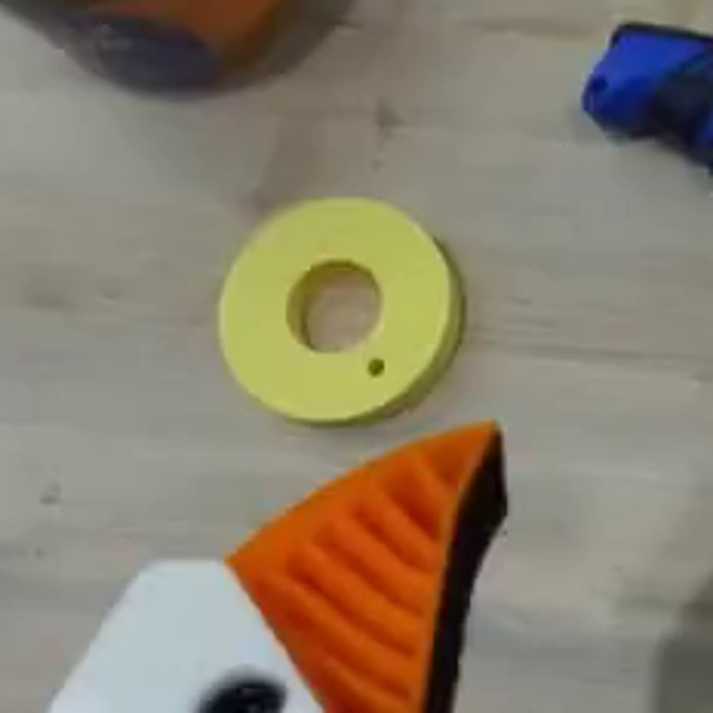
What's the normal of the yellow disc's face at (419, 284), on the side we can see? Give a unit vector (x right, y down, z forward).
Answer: [-0.36, -0.26, -0.90]
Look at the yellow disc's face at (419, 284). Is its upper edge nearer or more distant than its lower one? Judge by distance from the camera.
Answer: more distant
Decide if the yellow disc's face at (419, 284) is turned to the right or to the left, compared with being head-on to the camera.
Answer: left
